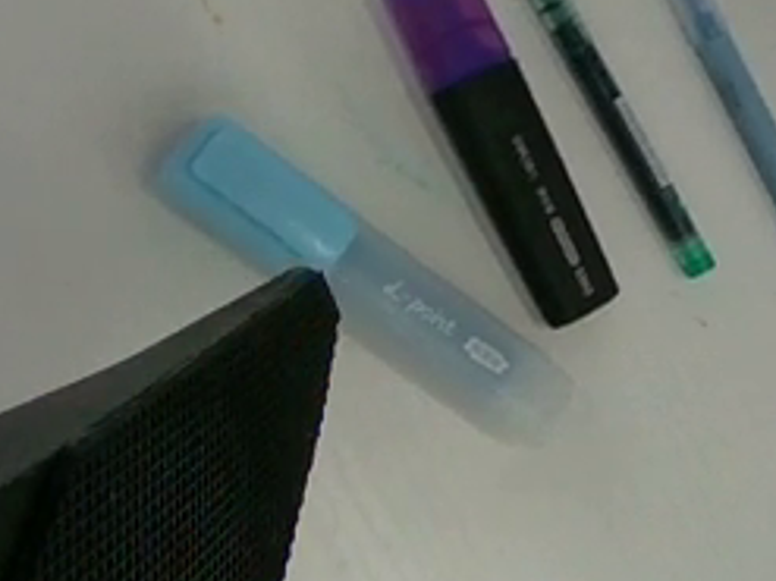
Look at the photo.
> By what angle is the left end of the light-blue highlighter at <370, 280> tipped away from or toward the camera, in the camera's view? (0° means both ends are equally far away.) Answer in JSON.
{"direction": "toward", "degrees": 14}
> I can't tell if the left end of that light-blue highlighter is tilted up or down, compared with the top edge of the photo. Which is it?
up
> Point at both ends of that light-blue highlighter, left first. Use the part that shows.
<183, 134> and <550, 420>
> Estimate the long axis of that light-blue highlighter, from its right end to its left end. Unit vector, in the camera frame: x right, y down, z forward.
(-0.75, -0.60, -0.26)
